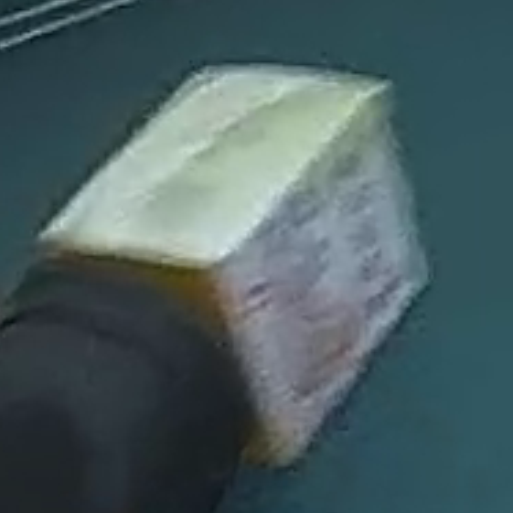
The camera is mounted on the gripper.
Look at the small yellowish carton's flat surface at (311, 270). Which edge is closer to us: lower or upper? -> The upper edge.
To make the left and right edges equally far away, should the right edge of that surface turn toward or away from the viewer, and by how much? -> Turn it toward the viewer by 54°.
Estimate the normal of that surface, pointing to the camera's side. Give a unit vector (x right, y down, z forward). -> [0.78, 0.15, -0.61]
